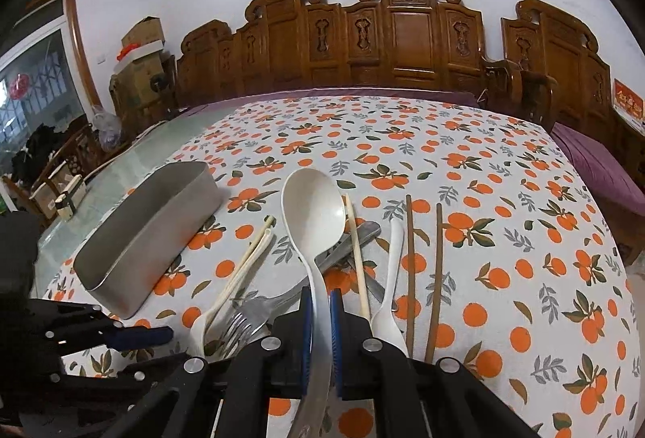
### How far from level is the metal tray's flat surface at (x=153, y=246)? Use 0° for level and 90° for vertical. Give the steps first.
Normal (right, down, forward): x=0.92, y=0.16, z=-0.36
Up: x=-0.15, y=-0.73, z=-0.66
Result: 89°

